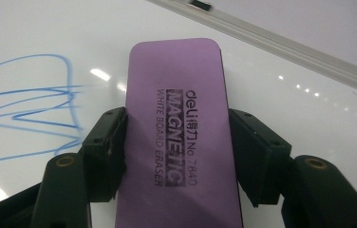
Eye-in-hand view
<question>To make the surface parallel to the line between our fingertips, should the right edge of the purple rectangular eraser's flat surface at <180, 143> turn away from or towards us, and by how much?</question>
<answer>Turn it 7 degrees away from us.</answer>
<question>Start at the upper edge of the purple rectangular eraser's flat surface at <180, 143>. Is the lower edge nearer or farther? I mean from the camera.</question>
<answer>Nearer.</answer>
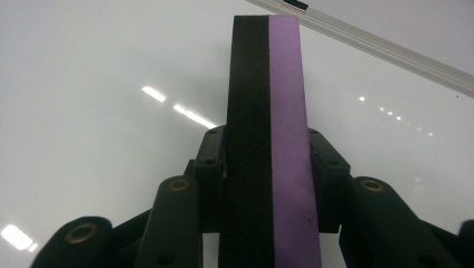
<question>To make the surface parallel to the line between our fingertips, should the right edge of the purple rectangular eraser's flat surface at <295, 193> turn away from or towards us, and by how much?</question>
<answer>Turn it 1 degree towards us.</answer>
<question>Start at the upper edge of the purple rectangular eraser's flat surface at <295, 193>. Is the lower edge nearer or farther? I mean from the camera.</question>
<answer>Nearer.</answer>
